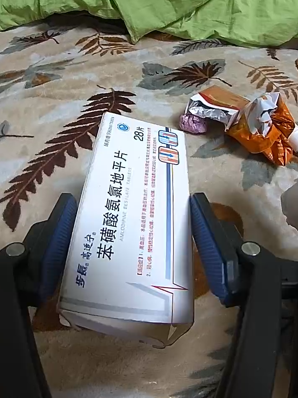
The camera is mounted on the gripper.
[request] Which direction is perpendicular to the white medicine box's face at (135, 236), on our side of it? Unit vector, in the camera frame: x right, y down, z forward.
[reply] [0.26, -0.53, -0.80]
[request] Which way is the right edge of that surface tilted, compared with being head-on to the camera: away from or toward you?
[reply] Away
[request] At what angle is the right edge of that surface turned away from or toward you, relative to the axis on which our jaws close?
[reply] Away by 12 deg
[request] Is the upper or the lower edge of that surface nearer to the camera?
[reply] Lower
